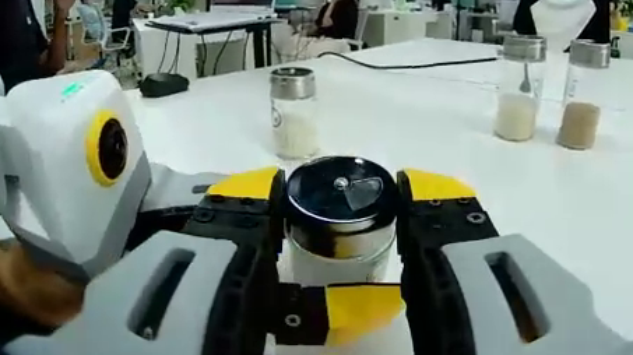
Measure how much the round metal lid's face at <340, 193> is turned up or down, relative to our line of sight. up by 43°
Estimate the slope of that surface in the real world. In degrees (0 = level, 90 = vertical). 11°
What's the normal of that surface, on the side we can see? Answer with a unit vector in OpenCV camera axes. [0.04, -0.72, -0.70]
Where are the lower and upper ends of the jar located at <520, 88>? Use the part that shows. <511, 140> and <525, 35>
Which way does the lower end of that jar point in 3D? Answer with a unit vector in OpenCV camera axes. [0.03, 0.84, 0.55]
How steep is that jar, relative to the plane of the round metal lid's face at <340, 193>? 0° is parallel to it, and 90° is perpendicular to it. 78°
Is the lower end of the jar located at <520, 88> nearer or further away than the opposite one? further away
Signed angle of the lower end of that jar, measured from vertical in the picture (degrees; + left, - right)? 7
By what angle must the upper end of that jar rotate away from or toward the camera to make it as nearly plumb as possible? turn it toward the camera by 1°
